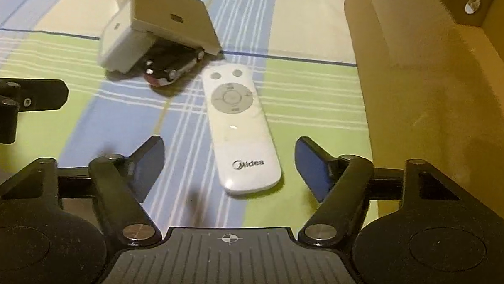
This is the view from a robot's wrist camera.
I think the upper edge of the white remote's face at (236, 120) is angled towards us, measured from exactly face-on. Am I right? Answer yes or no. No.
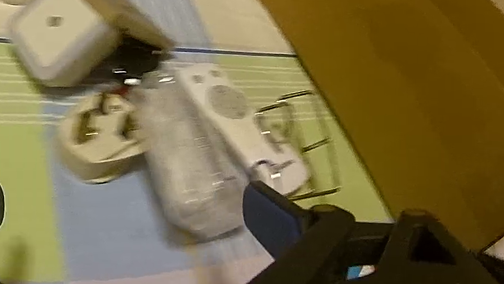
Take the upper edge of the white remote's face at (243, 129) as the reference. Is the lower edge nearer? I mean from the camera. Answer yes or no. Yes.
